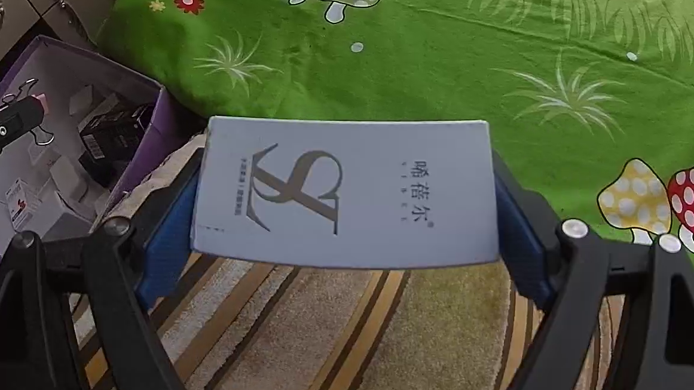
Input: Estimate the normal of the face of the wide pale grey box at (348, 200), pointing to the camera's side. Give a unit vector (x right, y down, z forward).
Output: (-0.03, -0.18, -0.98)
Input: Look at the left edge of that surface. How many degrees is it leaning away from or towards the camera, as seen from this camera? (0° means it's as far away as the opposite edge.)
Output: Away from the camera by 2°.
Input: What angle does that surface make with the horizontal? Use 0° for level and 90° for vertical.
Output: 9°.
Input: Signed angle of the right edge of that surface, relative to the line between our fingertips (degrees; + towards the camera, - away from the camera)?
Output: 2
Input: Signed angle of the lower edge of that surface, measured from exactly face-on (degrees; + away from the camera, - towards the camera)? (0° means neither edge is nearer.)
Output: -9
